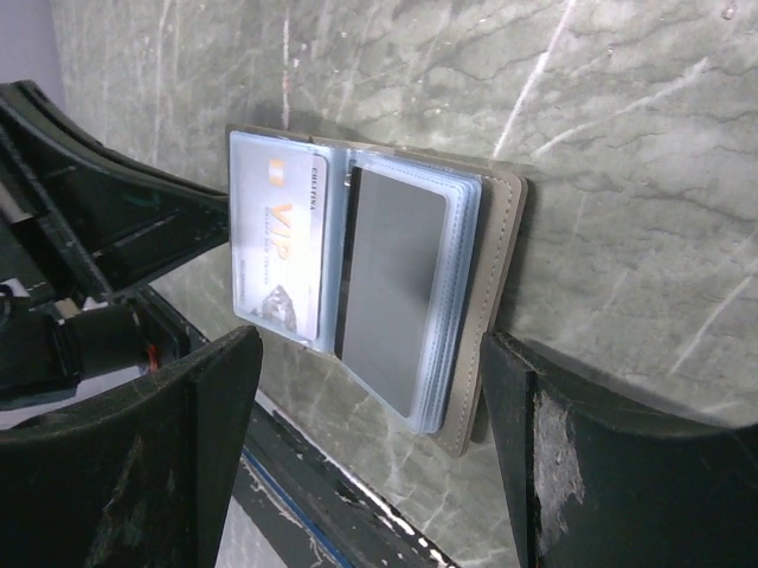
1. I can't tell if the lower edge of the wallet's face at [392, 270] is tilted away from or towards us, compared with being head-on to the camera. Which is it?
Away from us
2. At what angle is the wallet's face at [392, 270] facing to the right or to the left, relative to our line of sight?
To the left by 49°
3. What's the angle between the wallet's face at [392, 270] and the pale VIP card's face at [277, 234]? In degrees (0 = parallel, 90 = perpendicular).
14°
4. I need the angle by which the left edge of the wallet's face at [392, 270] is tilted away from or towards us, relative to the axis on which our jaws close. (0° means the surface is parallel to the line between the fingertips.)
Away from us by 49°
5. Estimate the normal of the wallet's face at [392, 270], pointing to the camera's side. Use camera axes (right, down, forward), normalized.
[-0.77, 0.16, -0.62]
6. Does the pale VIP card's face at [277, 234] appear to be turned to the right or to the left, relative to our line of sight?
To the left
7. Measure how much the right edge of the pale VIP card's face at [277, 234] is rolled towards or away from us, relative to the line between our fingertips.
Towards us by 35°
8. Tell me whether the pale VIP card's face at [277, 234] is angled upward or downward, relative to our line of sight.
Downward
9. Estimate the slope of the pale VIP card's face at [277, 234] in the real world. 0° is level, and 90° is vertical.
11°
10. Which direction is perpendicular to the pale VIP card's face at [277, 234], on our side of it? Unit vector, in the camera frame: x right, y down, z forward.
[-0.59, 0.26, -0.77]
